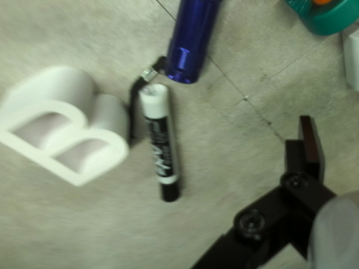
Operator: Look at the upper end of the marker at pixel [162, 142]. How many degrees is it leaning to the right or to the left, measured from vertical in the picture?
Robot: to the left by 10 deg
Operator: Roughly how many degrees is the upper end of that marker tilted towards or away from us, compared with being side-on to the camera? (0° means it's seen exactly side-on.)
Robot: towards us by 43 deg
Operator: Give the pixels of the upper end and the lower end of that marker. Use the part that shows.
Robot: [152, 84] and [173, 201]
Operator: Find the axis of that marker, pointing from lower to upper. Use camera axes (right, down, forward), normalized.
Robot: [-0.10, -0.76, -0.65]
